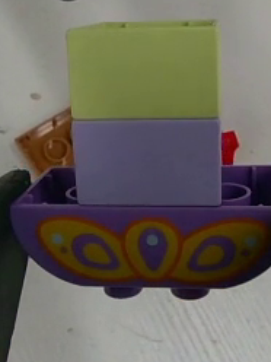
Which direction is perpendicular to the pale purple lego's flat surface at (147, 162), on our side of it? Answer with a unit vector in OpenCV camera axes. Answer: x=-0.16, y=0.33, z=-0.93
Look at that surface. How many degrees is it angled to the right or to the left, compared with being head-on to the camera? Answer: Left by 8°.
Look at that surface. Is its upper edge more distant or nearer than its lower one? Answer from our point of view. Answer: Nearer.
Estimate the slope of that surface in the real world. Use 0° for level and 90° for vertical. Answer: 38°.
